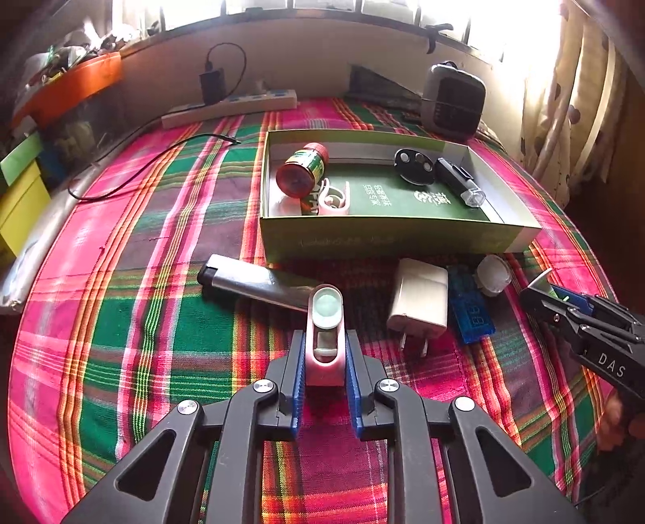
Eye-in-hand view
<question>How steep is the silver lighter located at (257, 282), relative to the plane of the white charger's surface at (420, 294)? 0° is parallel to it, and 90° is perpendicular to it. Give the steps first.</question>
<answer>Ends: right (314, 299); left (200, 264)
Axis, left to right (right, down, forward): [0.96, 0.25, -0.12]
Other normal: [0.03, -0.61, -0.79]
Result: 2 deg</answer>
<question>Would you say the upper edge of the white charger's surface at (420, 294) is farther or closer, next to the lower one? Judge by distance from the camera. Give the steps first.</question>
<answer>Normal (right, down, forward): [0.03, -0.61, -0.79]
Result: farther</answer>
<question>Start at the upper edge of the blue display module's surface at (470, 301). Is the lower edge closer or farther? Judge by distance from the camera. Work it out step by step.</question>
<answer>Normal (right, down, forward): [0.11, -0.63, -0.77]
Result: closer</answer>
